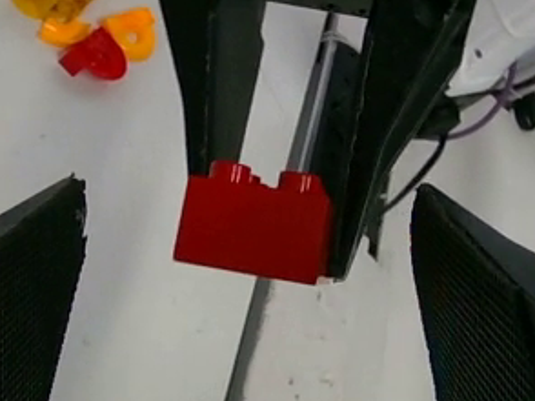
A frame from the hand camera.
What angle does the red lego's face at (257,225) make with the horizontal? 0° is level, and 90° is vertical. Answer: 48 degrees.
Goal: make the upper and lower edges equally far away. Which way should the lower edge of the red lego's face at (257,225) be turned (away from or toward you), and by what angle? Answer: Turn it away from me by 7 degrees.
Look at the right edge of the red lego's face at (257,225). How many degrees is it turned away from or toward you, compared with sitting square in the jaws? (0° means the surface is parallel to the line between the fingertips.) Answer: Toward me by 4 degrees.
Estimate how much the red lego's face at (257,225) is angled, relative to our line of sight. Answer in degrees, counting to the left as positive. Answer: 6
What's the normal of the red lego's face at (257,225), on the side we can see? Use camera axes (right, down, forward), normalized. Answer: (-0.08, -0.16, -0.98)
